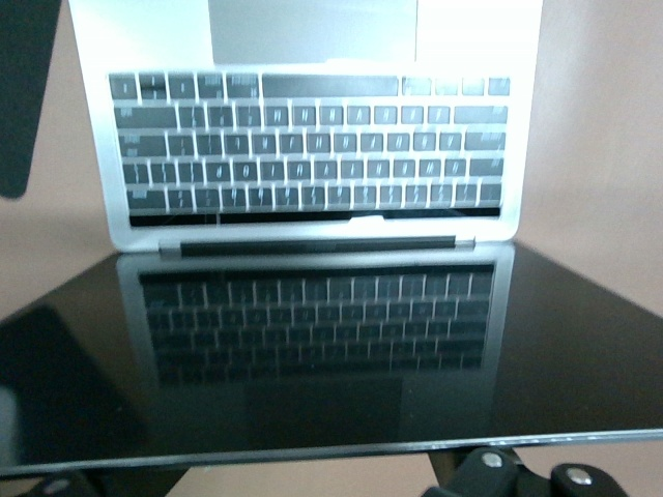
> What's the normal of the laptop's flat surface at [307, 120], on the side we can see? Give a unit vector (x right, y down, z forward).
[0.06, 0.26, -0.96]
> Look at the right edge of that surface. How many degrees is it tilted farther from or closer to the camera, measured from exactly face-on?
0 degrees
